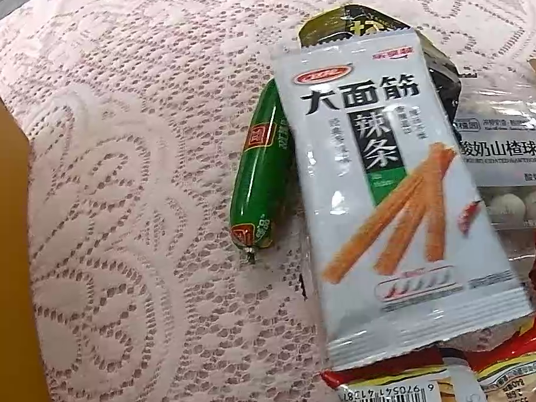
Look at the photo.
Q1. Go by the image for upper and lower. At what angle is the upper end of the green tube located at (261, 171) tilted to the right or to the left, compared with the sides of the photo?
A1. 9° right.

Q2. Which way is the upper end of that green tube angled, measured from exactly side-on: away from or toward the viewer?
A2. Away.

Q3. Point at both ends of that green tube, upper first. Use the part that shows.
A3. (278, 81) and (250, 262)

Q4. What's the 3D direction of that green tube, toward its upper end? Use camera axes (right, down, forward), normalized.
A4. [0.08, -0.92, 0.39]

